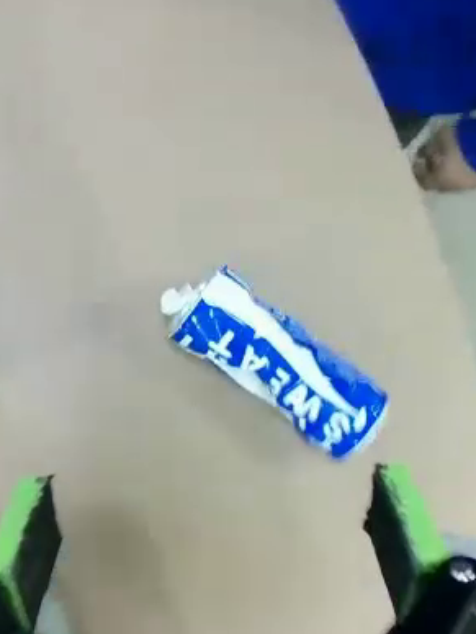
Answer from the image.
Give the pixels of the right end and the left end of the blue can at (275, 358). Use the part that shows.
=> (376, 436) and (173, 280)
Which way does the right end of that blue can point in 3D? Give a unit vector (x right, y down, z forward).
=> (0.78, 0.60, 0.17)
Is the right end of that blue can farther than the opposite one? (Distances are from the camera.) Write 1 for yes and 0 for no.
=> 1
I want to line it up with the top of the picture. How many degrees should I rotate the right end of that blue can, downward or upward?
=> Turn it upward by 38°
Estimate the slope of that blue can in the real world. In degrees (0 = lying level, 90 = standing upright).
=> 3°
